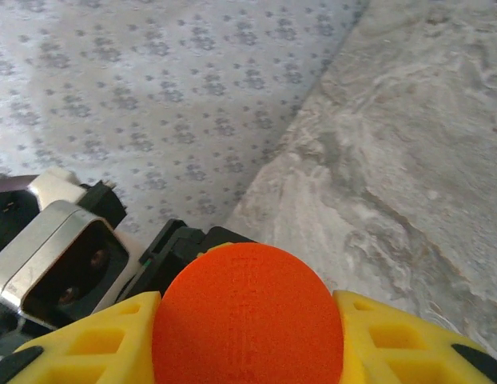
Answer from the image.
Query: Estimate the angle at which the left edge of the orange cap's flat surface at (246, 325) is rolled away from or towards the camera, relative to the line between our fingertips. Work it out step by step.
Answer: Normal (right, down, forward): (0.00, -0.42, -0.91)
Line between the fingertips: (1.00, -0.02, 0.01)
Result: away by 1 degree
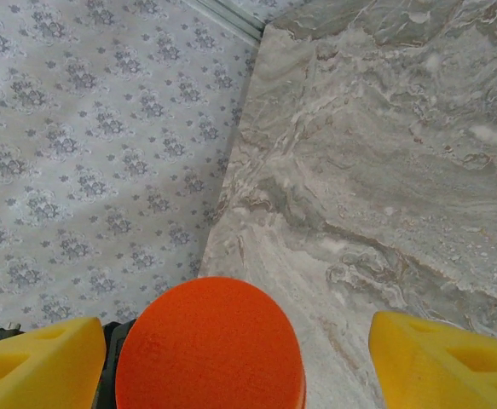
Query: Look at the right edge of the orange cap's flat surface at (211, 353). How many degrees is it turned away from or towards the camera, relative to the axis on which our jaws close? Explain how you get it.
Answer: Normal (right, down, forward): (-0.04, -0.59, -0.81)
Line between the fingertips: (1.00, -0.02, 0.04)
Result: towards by 3 degrees
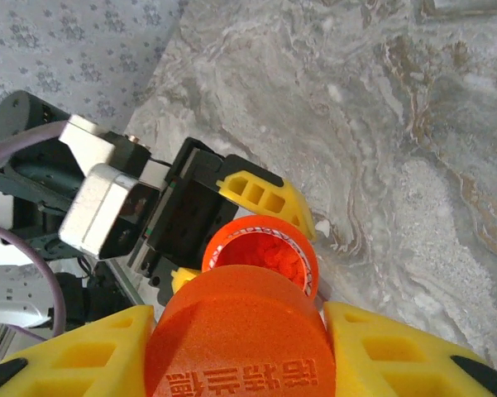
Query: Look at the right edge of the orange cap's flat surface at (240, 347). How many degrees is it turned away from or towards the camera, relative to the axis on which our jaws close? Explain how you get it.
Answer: Normal (right, down, forward): (0.00, 0.13, -0.99)
Line between the fingertips: (1.00, -0.02, 0.04)
Result: towards by 3 degrees
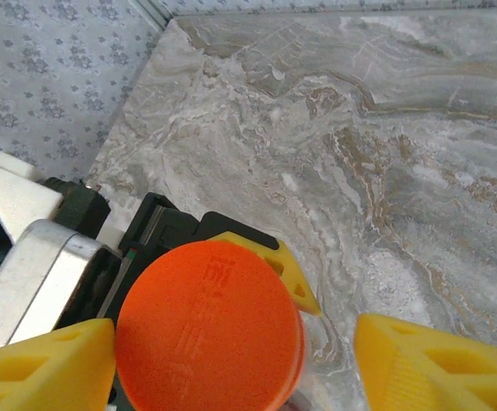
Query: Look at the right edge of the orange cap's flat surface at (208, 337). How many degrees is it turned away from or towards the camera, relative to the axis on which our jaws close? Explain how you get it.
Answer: Normal (right, down, forward): (-0.10, -0.42, -0.90)
Line between the fingertips: (1.00, -0.02, 0.04)
Result: towards by 7 degrees
